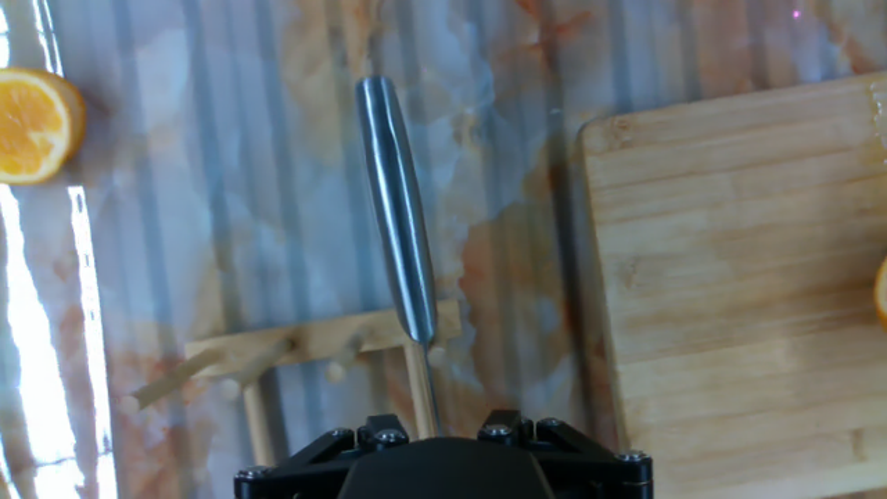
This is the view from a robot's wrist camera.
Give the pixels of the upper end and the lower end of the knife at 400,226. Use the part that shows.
369,77 and 429,370
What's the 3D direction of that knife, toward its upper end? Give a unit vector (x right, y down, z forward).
[-0.19, -0.98, -0.07]
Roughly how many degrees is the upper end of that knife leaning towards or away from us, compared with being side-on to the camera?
Towards by 1°.
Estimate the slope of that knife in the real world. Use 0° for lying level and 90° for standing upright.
1°.
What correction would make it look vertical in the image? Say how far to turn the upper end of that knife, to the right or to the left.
Turn it right by 11°.
